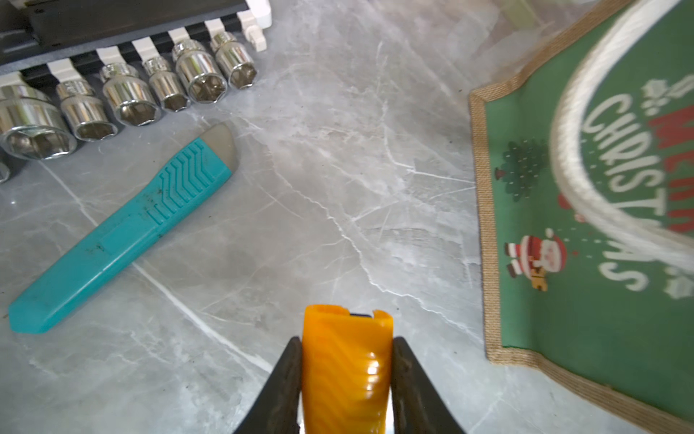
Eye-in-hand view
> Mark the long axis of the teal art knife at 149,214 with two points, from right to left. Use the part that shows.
235,136 and 17,332
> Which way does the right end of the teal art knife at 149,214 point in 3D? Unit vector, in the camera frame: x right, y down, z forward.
[0.64, -0.72, 0.26]
